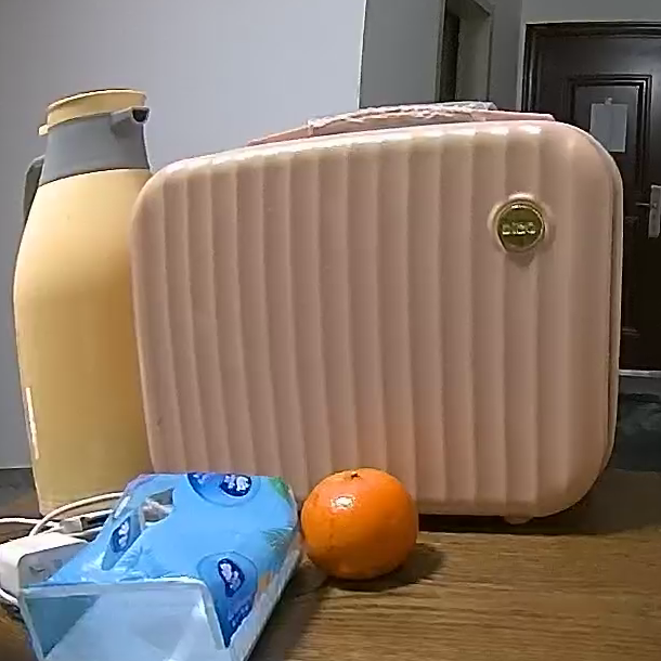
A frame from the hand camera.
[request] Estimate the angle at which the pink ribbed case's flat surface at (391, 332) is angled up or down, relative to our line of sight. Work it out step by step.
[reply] Normal (right, down, forward): [-0.38, 0.14, -0.91]
Result: Down by 8 deg.
